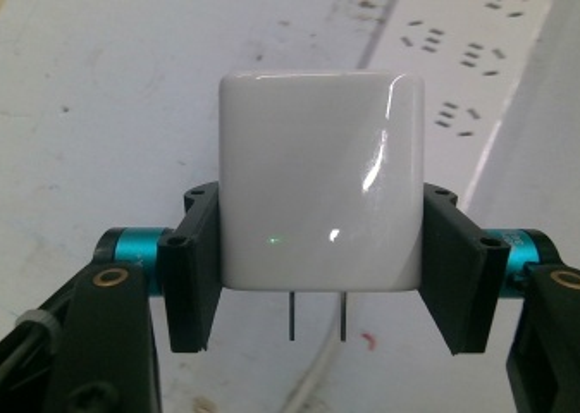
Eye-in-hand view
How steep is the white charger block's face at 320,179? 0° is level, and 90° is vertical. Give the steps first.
Normal (right, down, forward): [-0.01, 0.08, -1.00]
Up: [-0.05, -0.18, -0.98]
Result: 15 deg

